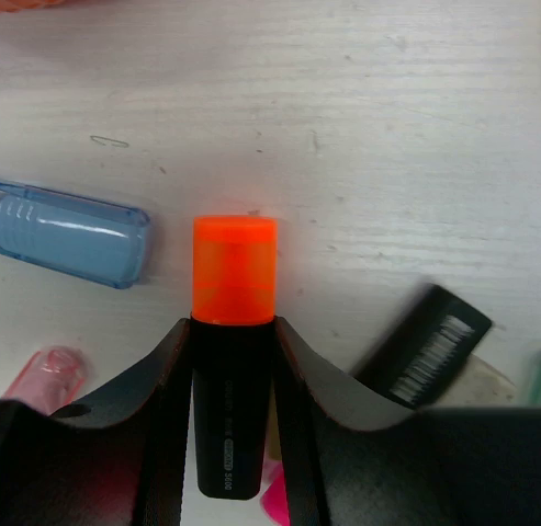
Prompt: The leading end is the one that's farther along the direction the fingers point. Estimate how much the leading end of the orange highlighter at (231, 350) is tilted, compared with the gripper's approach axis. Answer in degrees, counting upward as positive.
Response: 51

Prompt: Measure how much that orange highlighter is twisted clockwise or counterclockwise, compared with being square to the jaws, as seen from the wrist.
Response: clockwise by 1 degree

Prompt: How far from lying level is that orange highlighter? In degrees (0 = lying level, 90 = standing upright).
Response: 4 degrees

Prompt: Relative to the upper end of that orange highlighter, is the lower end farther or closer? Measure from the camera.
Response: farther

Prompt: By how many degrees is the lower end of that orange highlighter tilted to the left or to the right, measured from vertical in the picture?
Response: 0 degrees

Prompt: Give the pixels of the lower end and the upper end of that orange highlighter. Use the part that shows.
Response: (230, 498) and (232, 215)

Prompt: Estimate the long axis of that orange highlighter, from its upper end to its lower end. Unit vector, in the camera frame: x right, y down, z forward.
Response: x=-0.02, y=0.98, z=0.18

